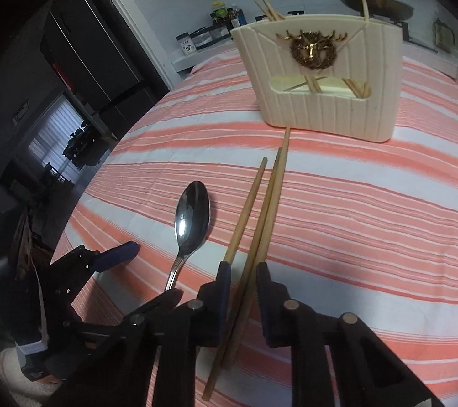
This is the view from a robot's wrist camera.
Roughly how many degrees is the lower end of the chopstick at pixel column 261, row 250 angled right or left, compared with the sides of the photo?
15° left

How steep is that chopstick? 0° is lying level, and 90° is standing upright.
0°

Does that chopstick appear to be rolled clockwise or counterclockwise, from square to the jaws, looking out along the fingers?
Clockwise

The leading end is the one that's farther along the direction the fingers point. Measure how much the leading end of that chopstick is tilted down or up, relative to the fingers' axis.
50° up

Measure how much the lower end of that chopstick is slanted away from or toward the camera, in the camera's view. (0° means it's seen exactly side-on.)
25° toward the camera

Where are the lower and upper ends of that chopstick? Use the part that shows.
column 225, row 369 and column 289, row 127

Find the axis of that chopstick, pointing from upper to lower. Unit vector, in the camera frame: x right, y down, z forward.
(-0.30, 0.84, -0.44)

